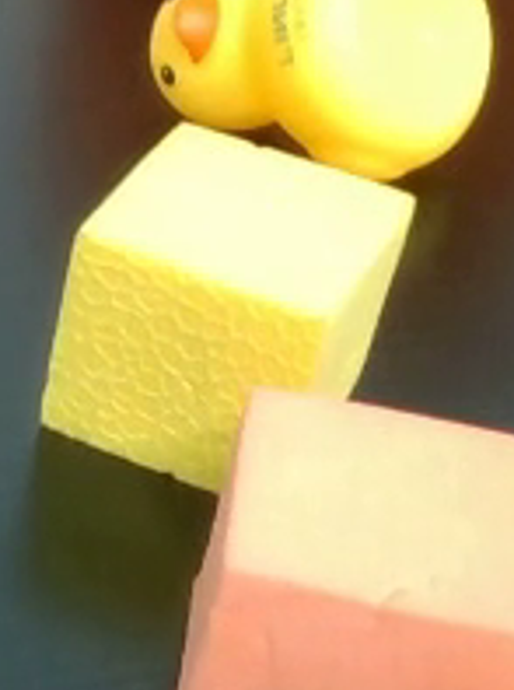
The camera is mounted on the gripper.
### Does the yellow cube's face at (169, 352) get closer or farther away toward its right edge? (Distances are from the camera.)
Closer

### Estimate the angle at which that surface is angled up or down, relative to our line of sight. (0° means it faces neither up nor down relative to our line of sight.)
31° down

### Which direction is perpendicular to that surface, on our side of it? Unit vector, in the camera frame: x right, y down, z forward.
x=-0.36, y=0.47, z=-0.81

